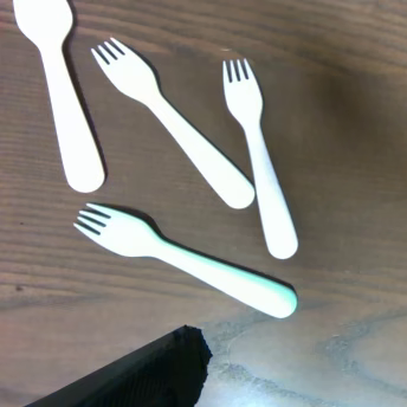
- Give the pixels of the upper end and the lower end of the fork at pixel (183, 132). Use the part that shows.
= (101, 43) and (249, 204)
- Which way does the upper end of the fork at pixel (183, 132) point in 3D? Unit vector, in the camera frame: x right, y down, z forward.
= [-0.62, -0.74, 0.26]
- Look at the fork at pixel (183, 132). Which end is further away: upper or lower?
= upper
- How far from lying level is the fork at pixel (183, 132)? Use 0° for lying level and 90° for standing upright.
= 1 deg
